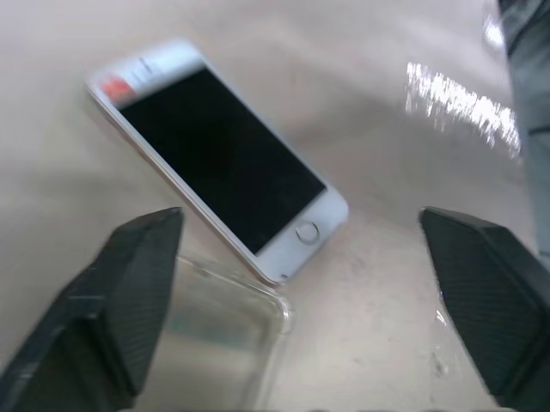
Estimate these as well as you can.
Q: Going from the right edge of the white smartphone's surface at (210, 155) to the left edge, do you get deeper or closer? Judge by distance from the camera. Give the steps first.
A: Normal (right, down, forward): (0.28, -0.42, -0.86)
Result: closer
